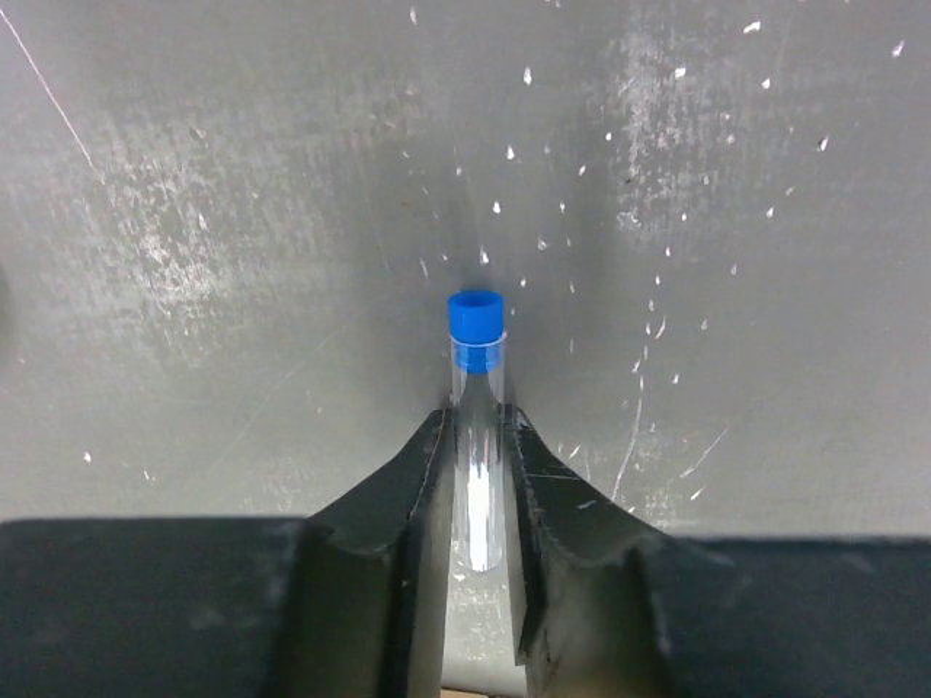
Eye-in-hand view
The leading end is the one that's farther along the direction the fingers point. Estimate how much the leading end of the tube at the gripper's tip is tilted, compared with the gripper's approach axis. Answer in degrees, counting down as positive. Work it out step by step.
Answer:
Ends: upper (479,291); lower (476,572)
Axis, lower to upper (right, down, forward): [0.00, -0.88, -0.47]
Fingers: [0.02, -0.76, 0.65]
Result: -68
